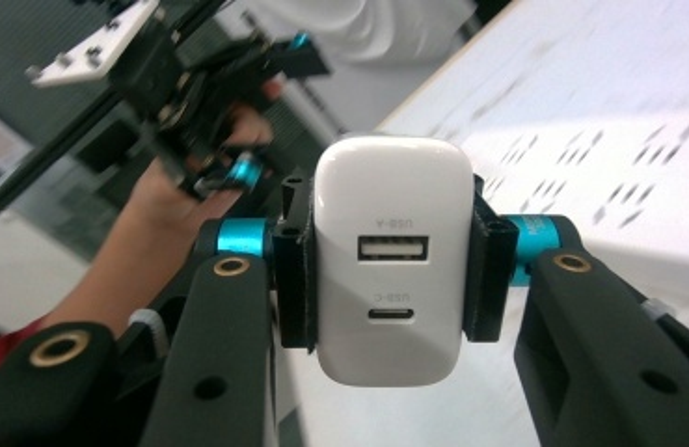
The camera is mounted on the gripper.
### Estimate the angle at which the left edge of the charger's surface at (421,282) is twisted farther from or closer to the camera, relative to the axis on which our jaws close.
0°

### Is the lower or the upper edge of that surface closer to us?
The upper edge

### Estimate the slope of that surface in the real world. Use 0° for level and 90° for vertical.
76°

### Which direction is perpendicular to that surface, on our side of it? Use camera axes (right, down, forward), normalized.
[0.01, 0.21, -0.98]

